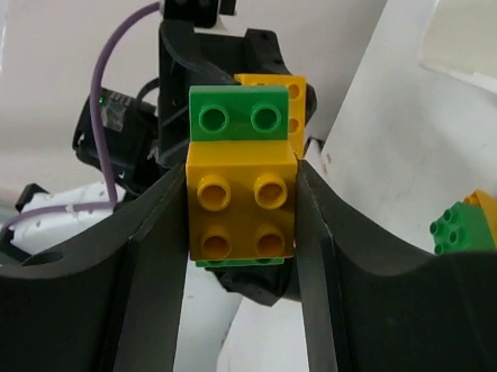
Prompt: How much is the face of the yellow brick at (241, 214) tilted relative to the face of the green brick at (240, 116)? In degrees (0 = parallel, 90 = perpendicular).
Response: 3°

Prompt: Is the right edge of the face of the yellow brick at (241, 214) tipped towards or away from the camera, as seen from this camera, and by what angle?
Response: away from the camera by 3°

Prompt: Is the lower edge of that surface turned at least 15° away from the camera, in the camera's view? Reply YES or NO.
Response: YES

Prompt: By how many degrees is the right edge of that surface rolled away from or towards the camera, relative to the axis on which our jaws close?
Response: away from the camera by 5°

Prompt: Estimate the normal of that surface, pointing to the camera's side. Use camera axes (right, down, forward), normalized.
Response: (0.06, 0.36, -0.93)

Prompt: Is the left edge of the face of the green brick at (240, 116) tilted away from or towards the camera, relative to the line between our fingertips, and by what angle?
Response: towards the camera by 5°

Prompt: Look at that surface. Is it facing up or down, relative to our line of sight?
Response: down

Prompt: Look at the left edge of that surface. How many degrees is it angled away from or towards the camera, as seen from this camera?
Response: towards the camera by 2°

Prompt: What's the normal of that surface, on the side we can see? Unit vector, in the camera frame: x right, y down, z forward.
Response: (0.06, 0.31, -0.95)

